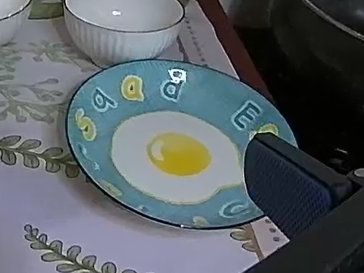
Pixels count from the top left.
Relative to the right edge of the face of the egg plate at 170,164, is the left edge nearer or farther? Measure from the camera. nearer
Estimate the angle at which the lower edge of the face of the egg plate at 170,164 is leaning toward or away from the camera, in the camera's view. toward the camera by 44 degrees
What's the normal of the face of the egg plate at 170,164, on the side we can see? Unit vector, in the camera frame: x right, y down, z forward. [0.24, -0.71, -0.66]
